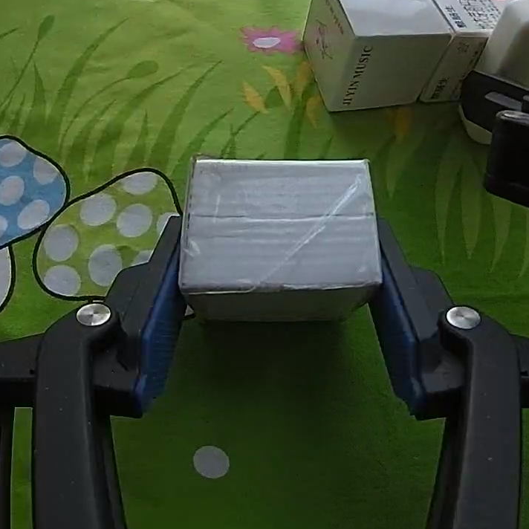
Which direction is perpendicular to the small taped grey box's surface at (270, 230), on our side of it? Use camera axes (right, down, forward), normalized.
x=-0.01, y=-0.34, z=-0.94
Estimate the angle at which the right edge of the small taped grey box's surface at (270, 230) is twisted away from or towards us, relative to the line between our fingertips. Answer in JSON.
{"direction": "none", "degrees": 0}
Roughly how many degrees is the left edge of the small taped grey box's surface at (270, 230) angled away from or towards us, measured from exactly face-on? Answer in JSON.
{"direction": "none", "degrees": 0}
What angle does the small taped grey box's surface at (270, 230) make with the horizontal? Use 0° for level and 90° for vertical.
8°
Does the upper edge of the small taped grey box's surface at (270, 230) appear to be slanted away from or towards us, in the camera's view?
away
